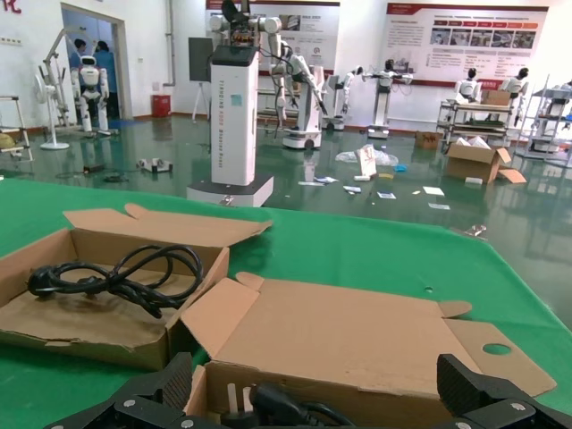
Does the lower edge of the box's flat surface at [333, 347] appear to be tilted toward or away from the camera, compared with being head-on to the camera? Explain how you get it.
Normal (right, down, forward): (0.10, -0.98, -0.16)
Result: toward
